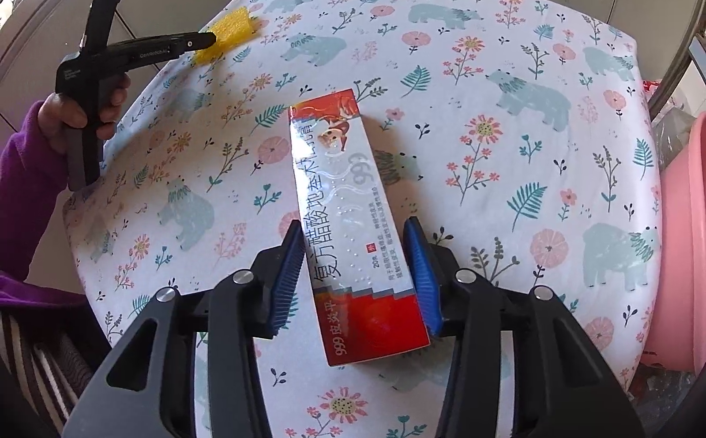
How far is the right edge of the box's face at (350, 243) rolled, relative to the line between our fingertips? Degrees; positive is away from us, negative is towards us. -8
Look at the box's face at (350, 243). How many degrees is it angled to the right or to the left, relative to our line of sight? 9° left.
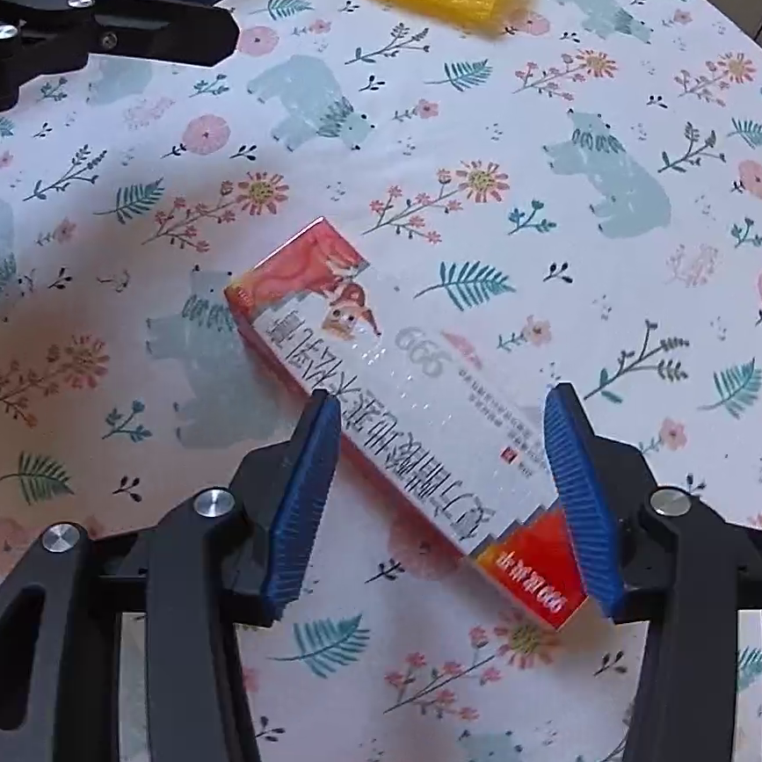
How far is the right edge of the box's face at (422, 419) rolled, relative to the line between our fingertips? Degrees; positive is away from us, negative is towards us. 5
